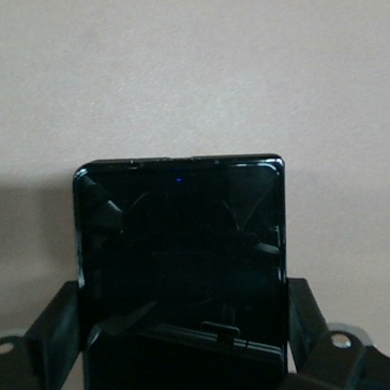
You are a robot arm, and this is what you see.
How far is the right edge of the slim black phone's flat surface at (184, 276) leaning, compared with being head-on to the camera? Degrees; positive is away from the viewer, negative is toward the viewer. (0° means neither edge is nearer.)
-1
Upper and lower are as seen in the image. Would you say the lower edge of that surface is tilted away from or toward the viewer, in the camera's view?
Away
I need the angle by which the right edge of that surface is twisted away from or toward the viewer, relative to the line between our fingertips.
3 degrees away
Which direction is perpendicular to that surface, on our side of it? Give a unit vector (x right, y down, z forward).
x=0.00, y=0.15, z=-0.99
